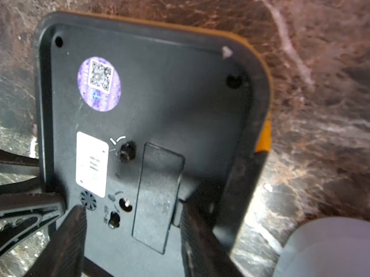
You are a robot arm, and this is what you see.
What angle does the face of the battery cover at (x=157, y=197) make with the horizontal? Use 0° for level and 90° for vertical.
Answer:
1°
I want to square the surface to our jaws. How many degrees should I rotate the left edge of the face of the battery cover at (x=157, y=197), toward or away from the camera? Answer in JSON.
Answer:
{"turn": "toward", "degrees": 25}
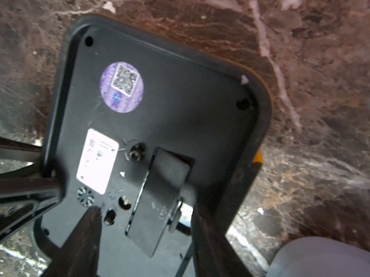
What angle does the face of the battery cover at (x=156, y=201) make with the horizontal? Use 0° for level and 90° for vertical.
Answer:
3°
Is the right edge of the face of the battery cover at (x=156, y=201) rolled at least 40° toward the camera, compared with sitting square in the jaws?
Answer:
no
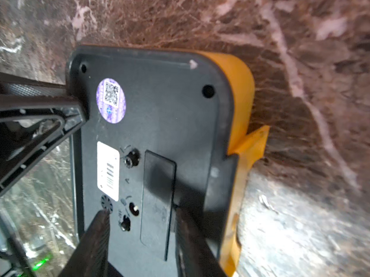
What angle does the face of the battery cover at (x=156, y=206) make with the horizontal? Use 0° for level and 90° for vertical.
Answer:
1°
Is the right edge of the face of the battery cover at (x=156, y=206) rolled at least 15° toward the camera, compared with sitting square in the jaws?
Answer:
yes
